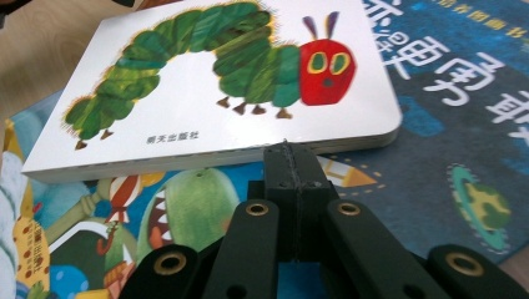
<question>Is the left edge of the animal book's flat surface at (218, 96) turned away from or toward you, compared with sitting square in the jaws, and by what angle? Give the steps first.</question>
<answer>Normal (right, down, forward): [-0.20, -0.51, -0.84]
Line between the fingertips: [1.00, 0.01, 0.01]
Result: Away by 12 deg</answer>
